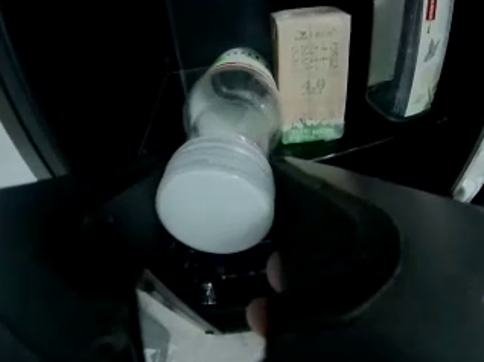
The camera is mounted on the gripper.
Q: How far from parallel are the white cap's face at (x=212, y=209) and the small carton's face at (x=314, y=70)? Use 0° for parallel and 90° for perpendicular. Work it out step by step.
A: Normal (right, down, forward): x=-0.01, y=0.64, z=-0.77
Other normal: x=-0.03, y=0.79, z=-0.61
Result: 12 deg.
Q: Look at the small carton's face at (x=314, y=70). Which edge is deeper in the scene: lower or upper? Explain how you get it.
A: Normal (right, down, forward): x=-0.03, y=0.79, z=-0.61
Result: Lower.
